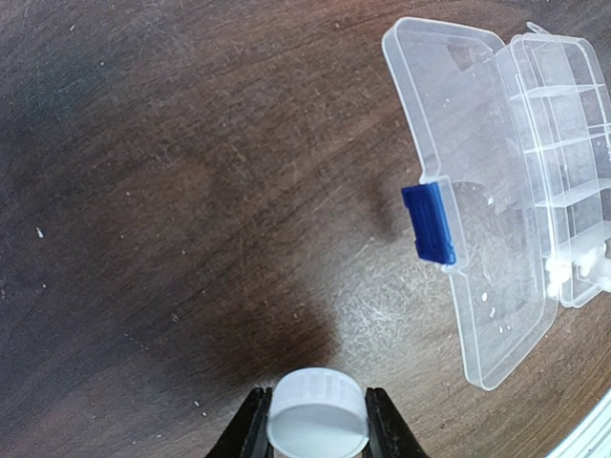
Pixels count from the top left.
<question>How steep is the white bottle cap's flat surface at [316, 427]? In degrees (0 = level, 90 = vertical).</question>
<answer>12°</answer>
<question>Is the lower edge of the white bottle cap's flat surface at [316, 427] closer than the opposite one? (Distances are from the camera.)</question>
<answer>No</answer>
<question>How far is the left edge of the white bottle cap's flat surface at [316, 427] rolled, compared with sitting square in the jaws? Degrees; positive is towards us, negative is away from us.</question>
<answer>-2</answer>
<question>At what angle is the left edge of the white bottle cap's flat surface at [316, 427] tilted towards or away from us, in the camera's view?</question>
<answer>3° away from us</answer>
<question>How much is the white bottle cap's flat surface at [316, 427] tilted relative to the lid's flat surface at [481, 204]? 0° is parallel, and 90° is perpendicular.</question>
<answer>11°</answer>
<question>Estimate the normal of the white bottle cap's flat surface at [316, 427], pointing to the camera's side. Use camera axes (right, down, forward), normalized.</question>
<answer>(-0.06, 0.19, -0.98)</answer>
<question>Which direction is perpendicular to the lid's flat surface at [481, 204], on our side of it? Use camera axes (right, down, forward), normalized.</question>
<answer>(0.09, 0.08, -0.99)</answer>
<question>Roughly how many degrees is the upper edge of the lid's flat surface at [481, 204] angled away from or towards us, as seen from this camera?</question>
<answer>1° towards us</answer>
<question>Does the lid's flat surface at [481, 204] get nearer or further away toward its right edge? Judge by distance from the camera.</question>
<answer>Further away</answer>
